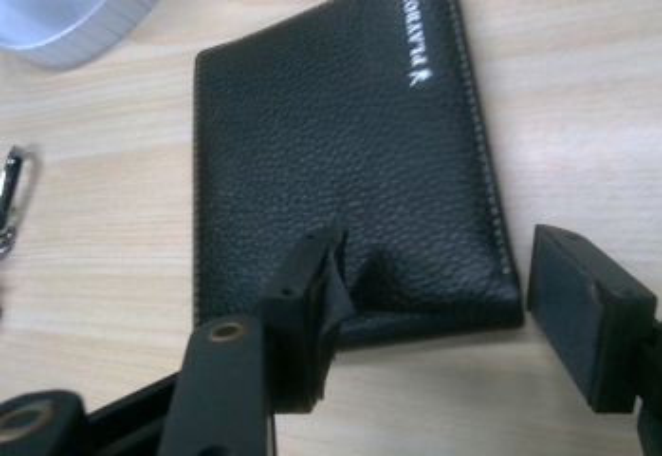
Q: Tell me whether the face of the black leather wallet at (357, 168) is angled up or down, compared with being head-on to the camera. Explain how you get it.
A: Normal (right, down, forward): (-0.46, -0.21, -0.86)
Result: Up.
